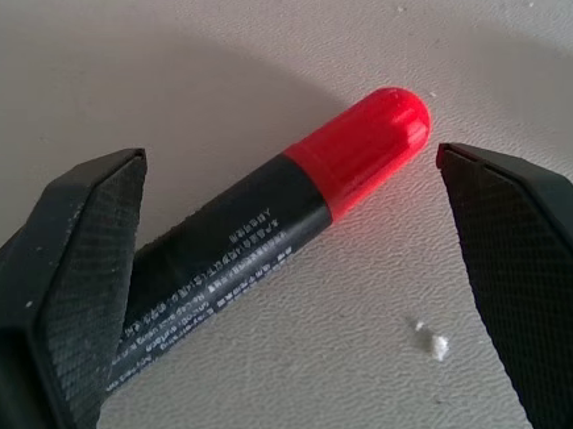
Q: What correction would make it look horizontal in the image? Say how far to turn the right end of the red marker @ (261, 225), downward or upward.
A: Turn it downward by 37 degrees.
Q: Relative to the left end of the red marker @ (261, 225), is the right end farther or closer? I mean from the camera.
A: Farther.
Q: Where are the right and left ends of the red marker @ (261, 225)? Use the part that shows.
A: (423, 103) and (86, 355)
